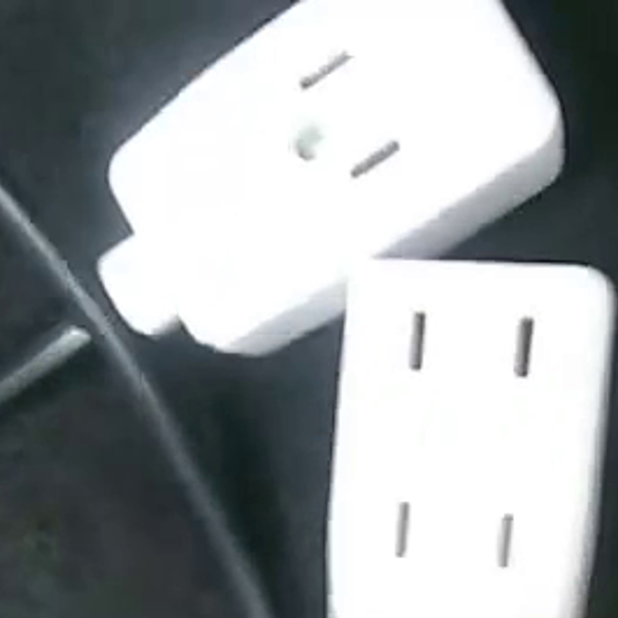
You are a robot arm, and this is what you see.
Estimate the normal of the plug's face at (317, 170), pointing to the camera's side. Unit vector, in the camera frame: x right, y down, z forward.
x=-0.28, y=-0.09, z=-0.96
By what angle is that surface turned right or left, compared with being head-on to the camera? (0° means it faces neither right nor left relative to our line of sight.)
16 degrees left
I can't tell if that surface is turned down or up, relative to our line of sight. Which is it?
Up
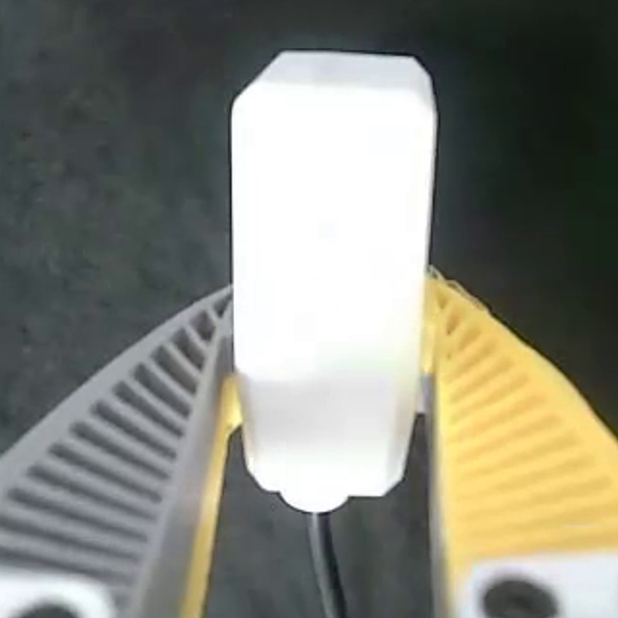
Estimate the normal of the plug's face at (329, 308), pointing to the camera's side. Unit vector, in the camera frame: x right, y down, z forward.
x=-0.09, y=0.47, z=-0.88
